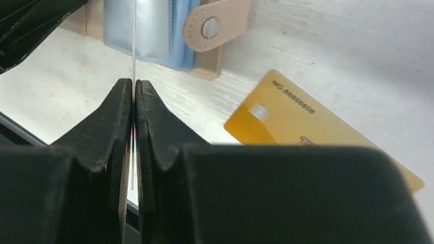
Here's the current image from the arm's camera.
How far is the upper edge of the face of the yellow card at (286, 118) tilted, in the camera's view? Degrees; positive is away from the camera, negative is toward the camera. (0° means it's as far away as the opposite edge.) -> -32
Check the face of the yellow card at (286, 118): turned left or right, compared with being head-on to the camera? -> left
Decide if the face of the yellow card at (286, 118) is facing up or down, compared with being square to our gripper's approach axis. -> up
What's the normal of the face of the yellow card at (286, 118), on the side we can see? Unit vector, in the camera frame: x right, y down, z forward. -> (-0.42, 0.51, -0.75)
